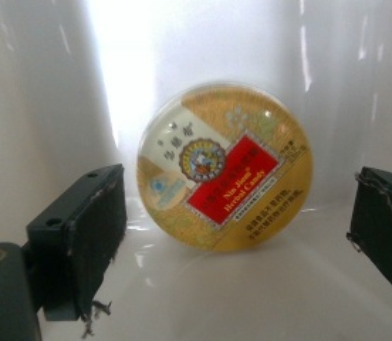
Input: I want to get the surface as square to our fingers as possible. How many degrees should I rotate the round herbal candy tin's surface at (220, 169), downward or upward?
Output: turn it 3 degrees up
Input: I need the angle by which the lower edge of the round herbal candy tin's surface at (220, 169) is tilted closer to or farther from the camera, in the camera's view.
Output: 21 degrees farther
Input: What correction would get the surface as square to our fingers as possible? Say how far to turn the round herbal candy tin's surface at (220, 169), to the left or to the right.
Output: turn it 1 degree left
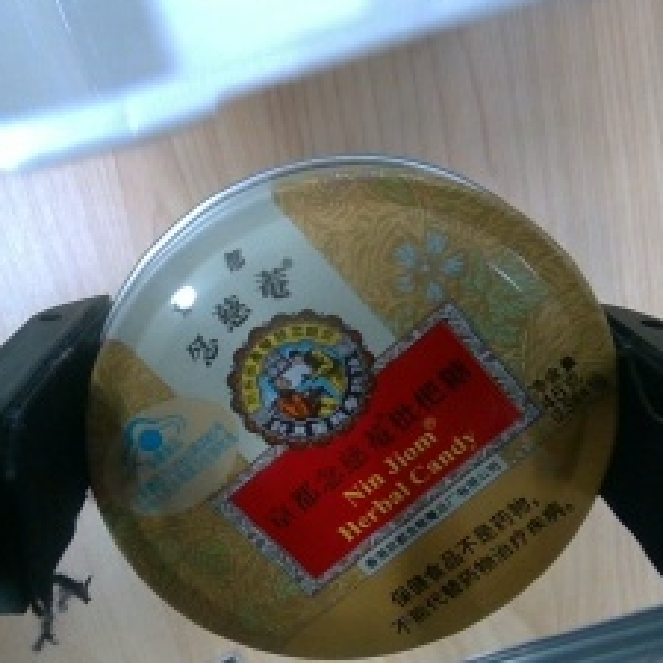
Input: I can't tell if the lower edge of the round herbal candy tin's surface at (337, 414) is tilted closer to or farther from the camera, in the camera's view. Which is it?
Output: farther
